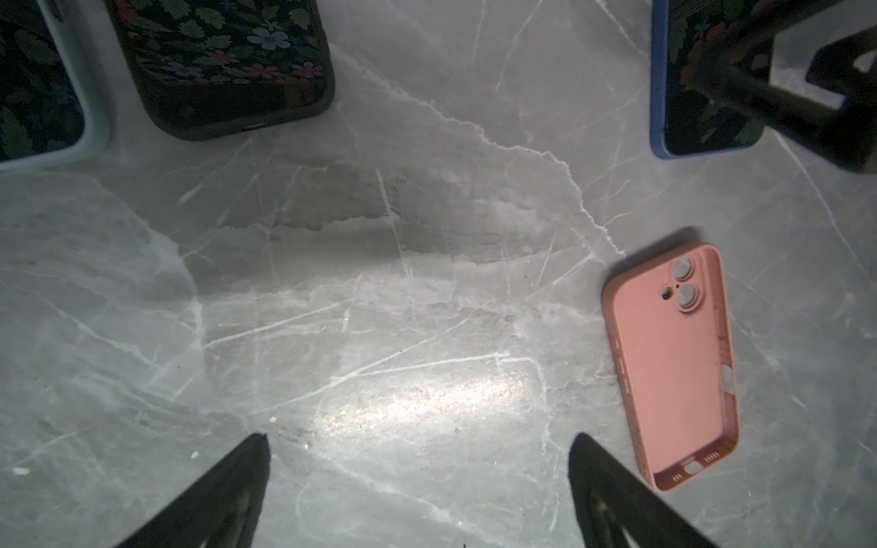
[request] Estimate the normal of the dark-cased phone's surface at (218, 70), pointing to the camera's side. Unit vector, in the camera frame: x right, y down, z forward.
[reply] (0.27, 0.21, -0.94)
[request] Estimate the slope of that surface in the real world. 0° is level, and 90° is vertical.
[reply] 3 degrees
